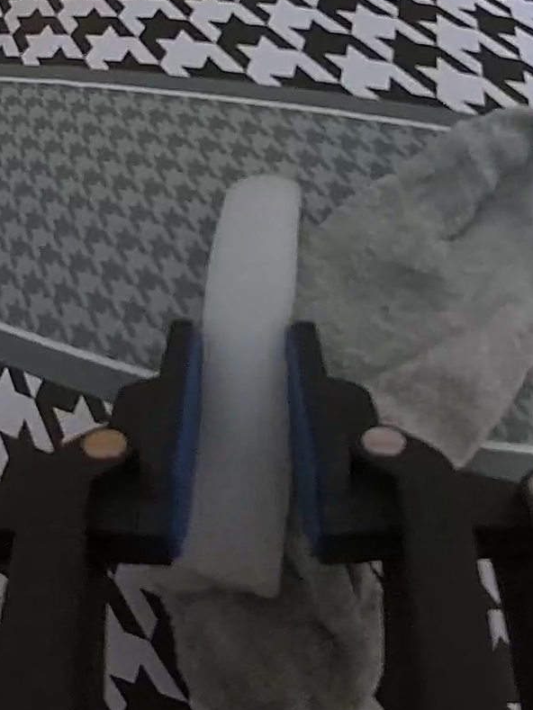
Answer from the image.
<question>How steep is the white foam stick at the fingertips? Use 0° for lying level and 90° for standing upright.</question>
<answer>4 degrees.</answer>
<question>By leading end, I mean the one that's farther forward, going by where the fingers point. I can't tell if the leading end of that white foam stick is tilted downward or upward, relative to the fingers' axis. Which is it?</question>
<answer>Up.</answer>
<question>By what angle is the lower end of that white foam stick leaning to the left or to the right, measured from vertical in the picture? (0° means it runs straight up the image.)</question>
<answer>Left by 3 degrees.</answer>
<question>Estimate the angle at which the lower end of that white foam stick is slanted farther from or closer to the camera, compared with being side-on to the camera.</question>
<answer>Closer by 28 degrees.</answer>
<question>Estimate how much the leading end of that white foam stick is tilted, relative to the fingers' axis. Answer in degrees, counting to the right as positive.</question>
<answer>3</answer>
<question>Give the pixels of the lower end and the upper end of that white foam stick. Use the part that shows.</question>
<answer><236, 594> and <255, 175></answer>
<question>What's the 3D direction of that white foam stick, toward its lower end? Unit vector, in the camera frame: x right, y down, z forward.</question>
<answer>(-0.02, 0.89, -0.46)</answer>
